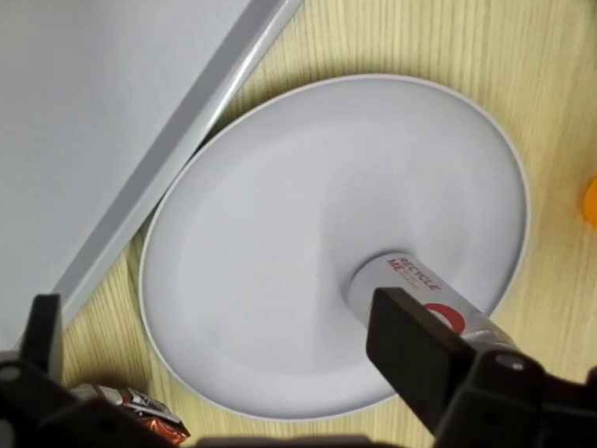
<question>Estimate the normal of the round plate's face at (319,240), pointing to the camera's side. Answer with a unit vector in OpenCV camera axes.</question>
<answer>x=0.33, y=0.43, z=-0.84</answer>
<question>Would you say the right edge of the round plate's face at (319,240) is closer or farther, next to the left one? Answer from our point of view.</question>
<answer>farther</answer>
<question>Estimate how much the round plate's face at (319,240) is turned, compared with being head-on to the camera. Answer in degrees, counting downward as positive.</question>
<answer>29</answer>
